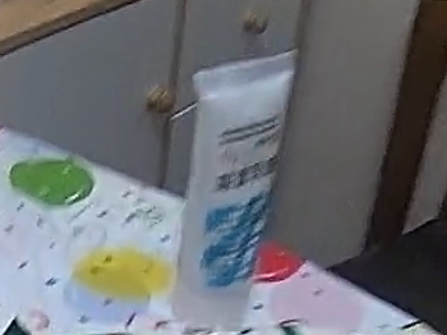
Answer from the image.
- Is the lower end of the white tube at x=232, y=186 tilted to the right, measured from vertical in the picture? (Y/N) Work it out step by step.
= Ends: lower x=205, y=330; upper x=255, y=44
Result: N
